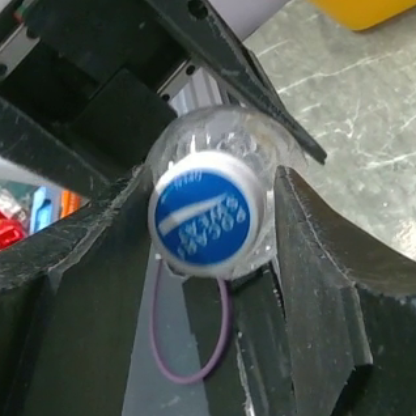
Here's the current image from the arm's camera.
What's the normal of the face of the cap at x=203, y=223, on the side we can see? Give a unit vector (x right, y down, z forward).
(-0.07, 0.33, -0.94)
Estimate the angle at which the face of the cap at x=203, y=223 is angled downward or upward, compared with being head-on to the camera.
21 degrees down
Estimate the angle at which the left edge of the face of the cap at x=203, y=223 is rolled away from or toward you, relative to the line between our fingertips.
1 degree away
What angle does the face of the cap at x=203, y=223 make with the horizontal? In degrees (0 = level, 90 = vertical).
56 degrees
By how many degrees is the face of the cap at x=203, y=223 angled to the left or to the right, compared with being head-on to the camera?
5 degrees left
